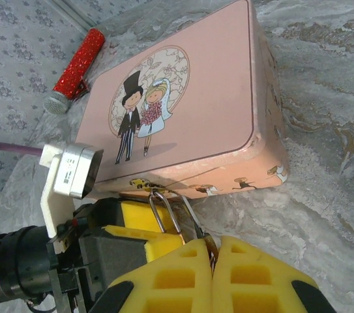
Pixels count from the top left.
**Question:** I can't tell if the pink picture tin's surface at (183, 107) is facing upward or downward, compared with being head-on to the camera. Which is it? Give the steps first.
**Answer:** Normal (right, down, forward): x=-0.64, y=-0.37, z=-0.68
Result: Upward.

